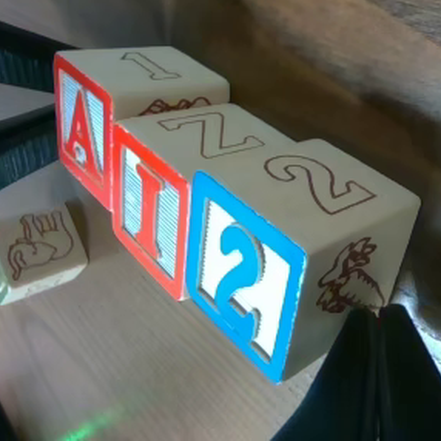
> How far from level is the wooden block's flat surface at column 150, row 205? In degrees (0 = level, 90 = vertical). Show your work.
Normal (right, down, forward): (-0.82, 0.27, -0.50)
Up: (-0.81, 0.28, -0.51)
Result: 1 degree
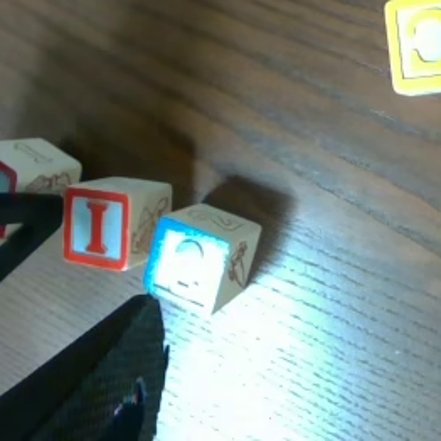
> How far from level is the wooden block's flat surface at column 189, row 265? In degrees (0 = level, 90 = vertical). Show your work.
Normal (right, down, forward): (-0.42, 0.19, -0.89)
Up: (-0.44, 0.17, -0.88)
Result: 2 degrees
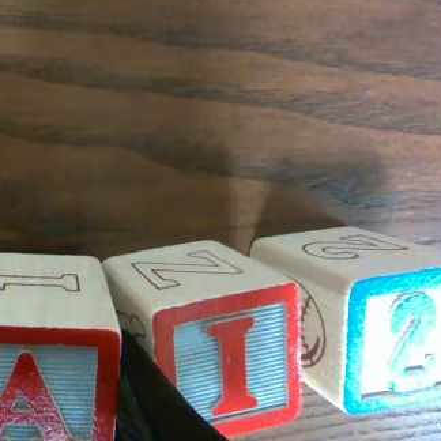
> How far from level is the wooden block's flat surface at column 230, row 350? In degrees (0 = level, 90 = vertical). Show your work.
Normal (right, down, forward): (0.52, 0.16, -0.84)
Up: (0.52, 0.21, -0.83)
Result: 3 degrees
